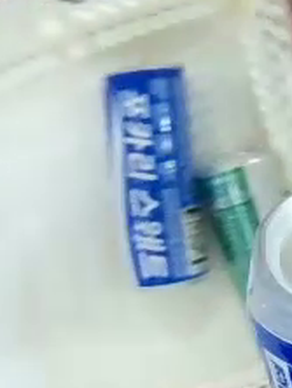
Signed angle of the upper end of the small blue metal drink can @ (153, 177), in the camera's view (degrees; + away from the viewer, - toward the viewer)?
-2
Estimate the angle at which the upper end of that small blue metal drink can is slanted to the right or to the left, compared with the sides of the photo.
8 degrees left
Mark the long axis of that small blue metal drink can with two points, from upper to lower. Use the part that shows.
(141, 69) and (170, 283)
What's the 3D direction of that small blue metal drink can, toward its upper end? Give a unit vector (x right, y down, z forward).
[-0.15, -0.99, -0.05]
